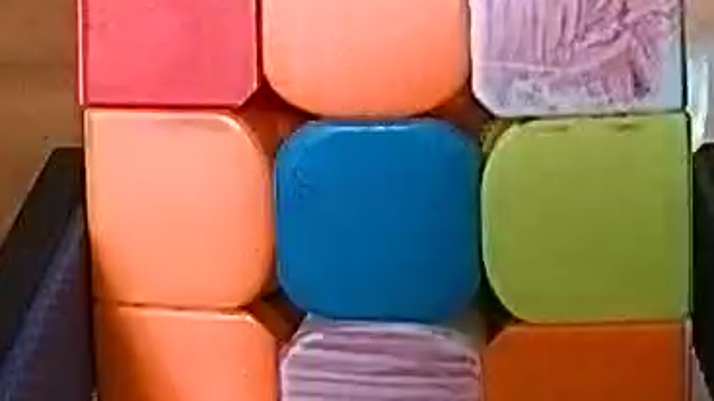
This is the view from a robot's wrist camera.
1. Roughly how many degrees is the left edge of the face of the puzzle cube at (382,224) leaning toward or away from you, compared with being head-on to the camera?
7° away
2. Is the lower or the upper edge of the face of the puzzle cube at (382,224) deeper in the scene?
lower
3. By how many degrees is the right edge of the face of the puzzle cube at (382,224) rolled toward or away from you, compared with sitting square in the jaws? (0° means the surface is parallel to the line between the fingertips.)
6° toward
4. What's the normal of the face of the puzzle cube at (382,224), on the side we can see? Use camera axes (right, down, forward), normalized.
(-0.14, 0.21, -0.97)
